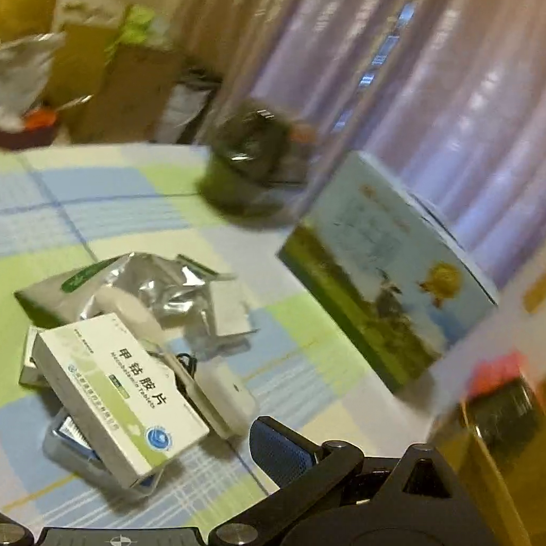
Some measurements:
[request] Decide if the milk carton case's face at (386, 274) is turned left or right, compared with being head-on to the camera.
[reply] left
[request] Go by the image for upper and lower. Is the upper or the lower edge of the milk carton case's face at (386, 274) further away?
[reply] the lower edge
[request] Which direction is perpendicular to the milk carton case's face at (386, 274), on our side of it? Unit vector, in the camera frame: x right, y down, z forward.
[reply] (-0.50, 0.17, -0.85)
